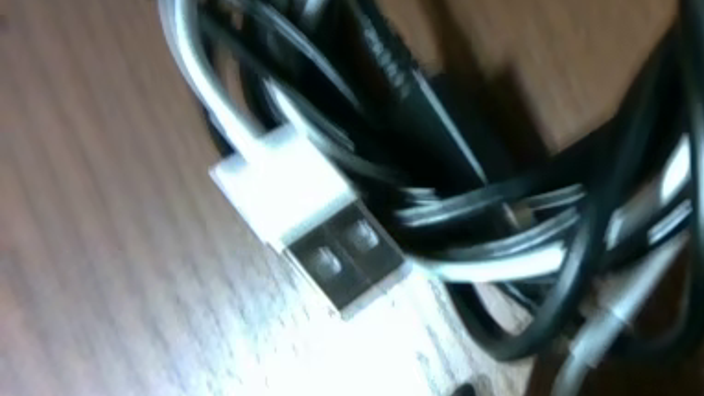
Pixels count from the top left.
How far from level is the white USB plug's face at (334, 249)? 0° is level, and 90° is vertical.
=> 23 deg
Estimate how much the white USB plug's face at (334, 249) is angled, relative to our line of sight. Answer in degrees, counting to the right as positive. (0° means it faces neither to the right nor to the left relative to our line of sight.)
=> -7
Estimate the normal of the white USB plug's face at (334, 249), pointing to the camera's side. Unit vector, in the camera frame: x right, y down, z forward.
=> x=-0.10, y=-0.03, z=-0.99
